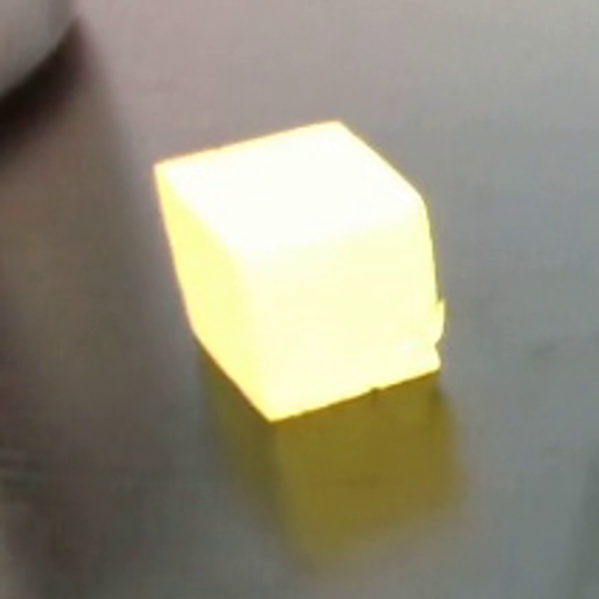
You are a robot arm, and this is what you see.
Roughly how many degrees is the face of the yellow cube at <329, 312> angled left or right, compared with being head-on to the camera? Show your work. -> Normal (right, down, forward): (0.37, 0.45, -0.82)
Result: 25° right
